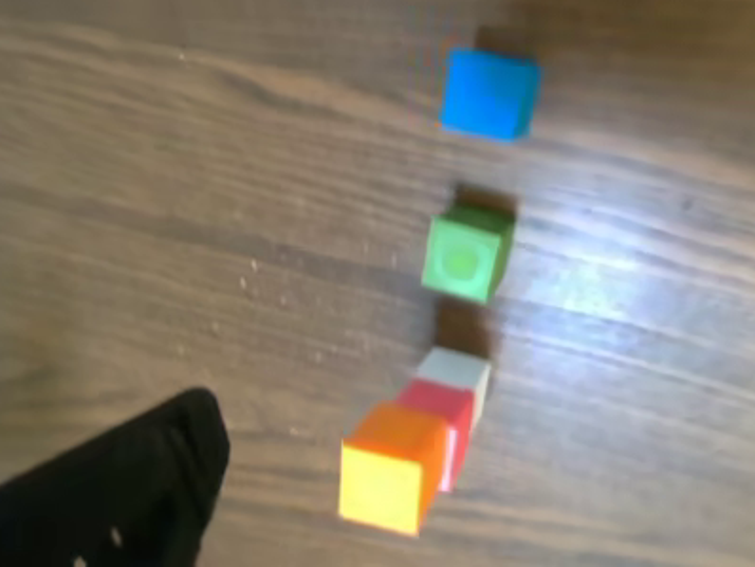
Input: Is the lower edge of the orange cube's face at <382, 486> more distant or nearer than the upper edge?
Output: More distant.
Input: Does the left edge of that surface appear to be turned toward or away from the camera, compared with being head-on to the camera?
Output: Away.
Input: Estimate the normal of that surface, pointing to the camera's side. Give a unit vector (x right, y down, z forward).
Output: (-0.41, 0.26, -0.87)
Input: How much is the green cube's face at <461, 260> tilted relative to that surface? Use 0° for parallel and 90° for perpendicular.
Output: 1 degree.
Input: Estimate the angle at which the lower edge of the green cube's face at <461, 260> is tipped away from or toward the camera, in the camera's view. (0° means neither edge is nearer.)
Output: Away by 15 degrees.
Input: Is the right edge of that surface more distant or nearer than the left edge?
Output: Nearer.
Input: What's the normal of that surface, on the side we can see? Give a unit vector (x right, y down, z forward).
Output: (-0.41, 0.28, -0.87)
